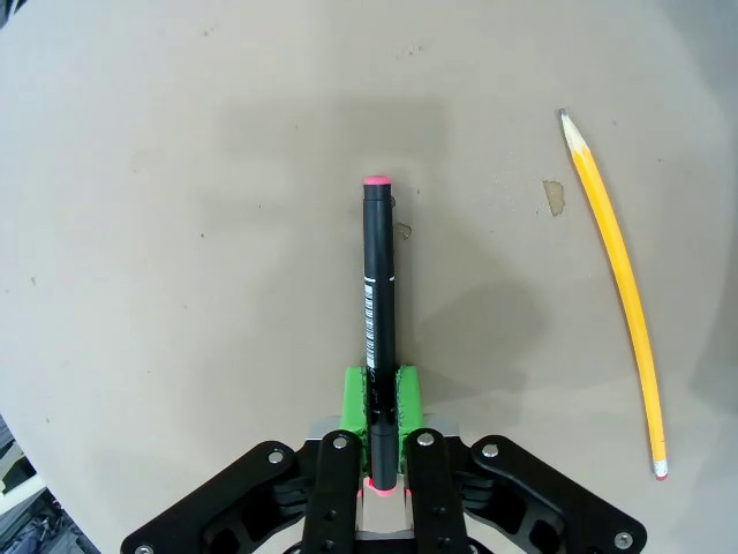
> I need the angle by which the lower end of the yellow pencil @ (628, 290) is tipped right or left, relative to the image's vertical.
Right by 15°.
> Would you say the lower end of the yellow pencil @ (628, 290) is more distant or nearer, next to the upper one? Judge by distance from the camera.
More distant.
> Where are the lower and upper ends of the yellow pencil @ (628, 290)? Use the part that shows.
(661, 480) and (561, 109)
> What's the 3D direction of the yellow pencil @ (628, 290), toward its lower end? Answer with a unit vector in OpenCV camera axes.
[0.46, 0.87, 0.19]
